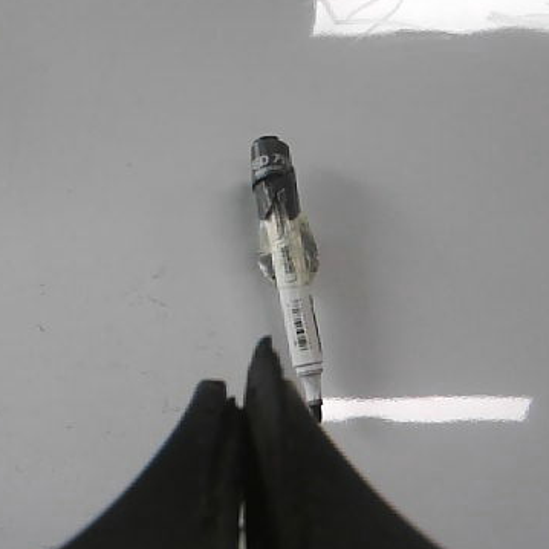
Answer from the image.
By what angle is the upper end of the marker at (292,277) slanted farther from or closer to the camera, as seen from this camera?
Closer by 4°.
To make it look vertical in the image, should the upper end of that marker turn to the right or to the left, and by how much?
Turn it right by 10°.
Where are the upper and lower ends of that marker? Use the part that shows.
(266,136) and (318,420)
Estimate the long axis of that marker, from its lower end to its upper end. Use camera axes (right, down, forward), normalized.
[-0.18, -0.98, -0.06]
